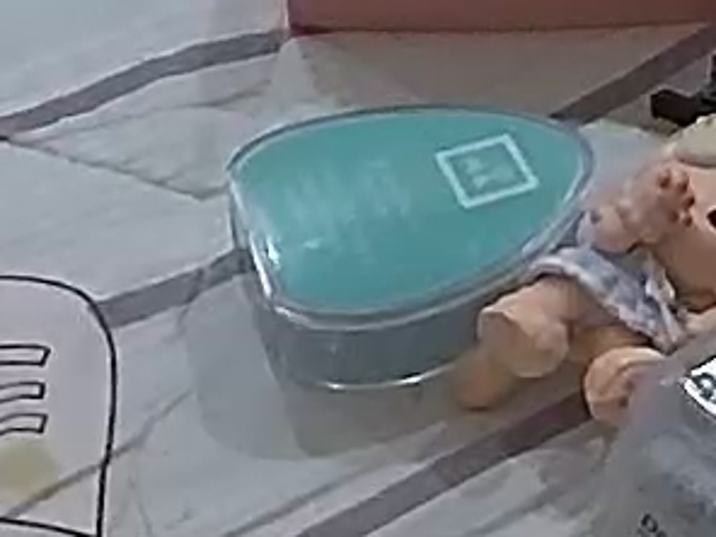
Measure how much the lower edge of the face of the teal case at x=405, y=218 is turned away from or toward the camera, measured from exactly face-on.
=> 35° toward
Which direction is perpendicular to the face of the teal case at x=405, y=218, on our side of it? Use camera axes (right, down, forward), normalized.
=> x=-0.01, y=-0.54, z=-0.84
